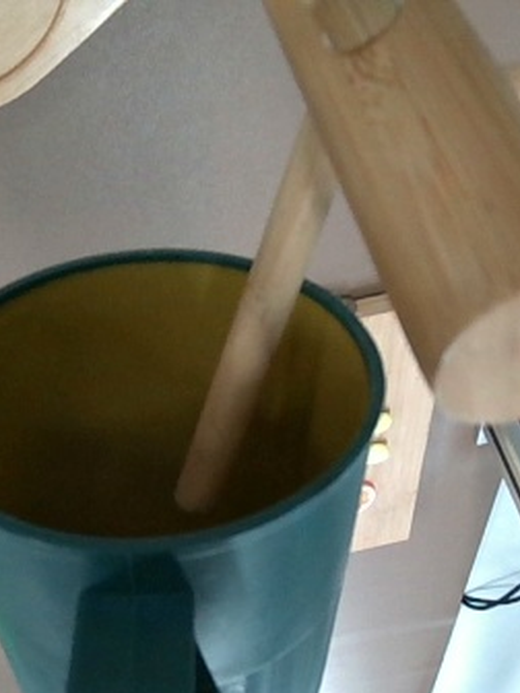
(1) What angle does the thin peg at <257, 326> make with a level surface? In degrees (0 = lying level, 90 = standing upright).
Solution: 8°.
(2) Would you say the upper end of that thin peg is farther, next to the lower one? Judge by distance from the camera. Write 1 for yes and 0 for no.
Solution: 0
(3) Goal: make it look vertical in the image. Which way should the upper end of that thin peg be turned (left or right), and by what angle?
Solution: Turn it left by 20°.
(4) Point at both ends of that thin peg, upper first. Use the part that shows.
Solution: <332, 119> and <189, 512>
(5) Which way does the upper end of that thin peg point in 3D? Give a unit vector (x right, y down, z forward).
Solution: [0.29, -0.78, -0.56]
